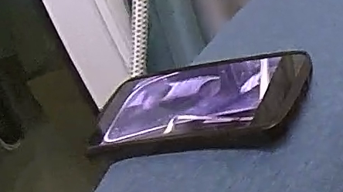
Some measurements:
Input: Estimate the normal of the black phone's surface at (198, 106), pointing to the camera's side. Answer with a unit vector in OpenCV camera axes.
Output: [-0.40, -0.76, -0.50]
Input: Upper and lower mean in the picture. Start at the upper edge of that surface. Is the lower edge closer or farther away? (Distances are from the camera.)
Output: closer
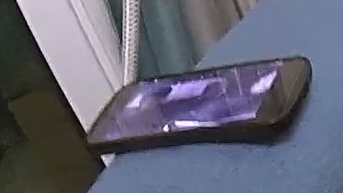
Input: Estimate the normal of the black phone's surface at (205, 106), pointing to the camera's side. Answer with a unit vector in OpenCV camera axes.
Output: [-0.37, -0.80, -0.47]
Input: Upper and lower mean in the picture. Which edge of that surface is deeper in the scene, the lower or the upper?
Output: upper
